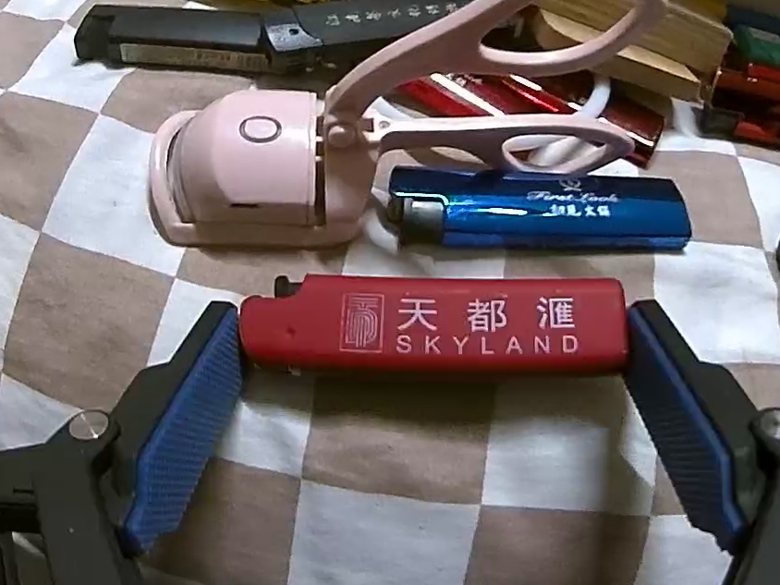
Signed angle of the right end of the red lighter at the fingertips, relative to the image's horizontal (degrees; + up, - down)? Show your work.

Ends: right column 628, row 324; left column 237, row 317
Result: -1

